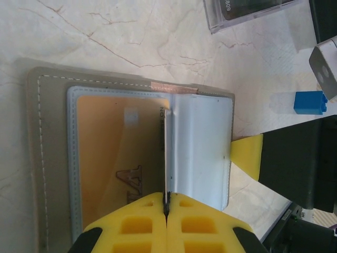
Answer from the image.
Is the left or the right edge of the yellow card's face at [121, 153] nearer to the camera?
Left

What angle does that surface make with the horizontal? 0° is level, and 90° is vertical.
3°

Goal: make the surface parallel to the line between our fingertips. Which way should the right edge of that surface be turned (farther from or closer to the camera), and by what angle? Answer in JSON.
{"turn": "closer", "degrees": 43}

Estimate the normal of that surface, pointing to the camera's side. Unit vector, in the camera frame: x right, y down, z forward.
x=0.69, y=0.03, z=-0.72

